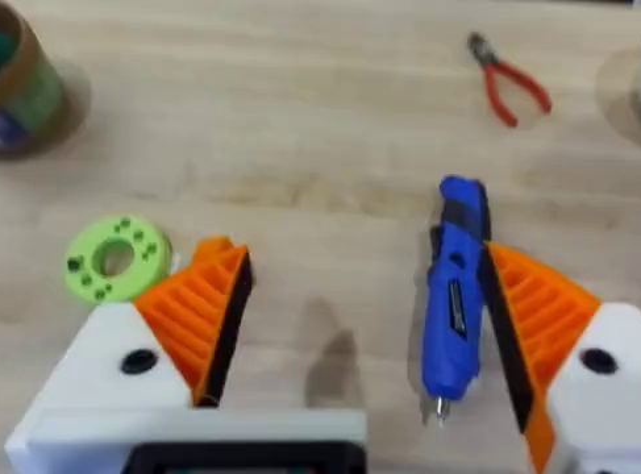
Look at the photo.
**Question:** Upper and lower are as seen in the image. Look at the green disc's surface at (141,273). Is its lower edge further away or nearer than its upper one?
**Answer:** Nearer.

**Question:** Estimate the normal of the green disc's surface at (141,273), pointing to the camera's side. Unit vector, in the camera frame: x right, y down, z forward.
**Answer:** x=-0.06, y=-0.37, z=-0.93

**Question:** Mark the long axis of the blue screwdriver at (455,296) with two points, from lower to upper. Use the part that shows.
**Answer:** (445,424) and (464,176)

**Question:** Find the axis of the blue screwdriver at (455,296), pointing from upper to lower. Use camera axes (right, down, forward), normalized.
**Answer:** x=-0.19, y=0.90, z=-0.39

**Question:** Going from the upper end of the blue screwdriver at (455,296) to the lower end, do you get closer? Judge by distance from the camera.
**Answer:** Yep.

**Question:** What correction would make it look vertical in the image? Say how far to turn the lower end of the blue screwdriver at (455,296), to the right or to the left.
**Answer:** Turn it right by 4 degrees.

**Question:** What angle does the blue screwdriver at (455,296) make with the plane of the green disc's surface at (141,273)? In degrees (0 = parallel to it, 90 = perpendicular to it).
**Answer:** 2 degrees.

